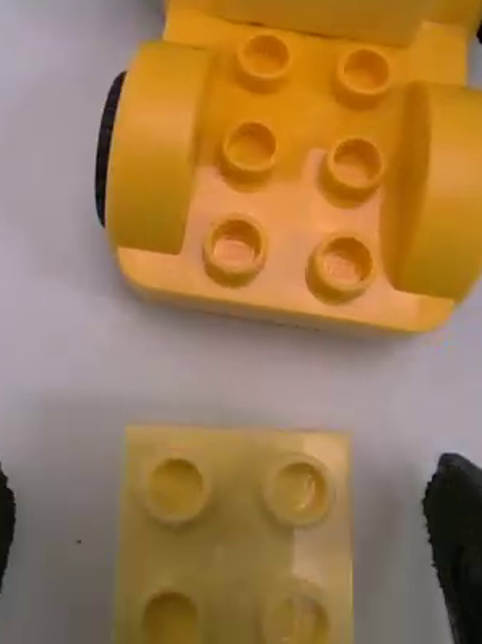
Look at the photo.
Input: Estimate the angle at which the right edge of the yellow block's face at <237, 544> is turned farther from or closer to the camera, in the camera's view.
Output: 4° farther
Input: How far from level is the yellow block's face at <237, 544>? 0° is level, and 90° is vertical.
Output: 0°
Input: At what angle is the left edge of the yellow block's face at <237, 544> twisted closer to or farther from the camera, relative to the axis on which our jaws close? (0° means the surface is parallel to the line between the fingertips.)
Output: 2° closer
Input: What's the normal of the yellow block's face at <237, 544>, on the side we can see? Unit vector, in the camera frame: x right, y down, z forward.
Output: (0.07, -0.18, -0.98)
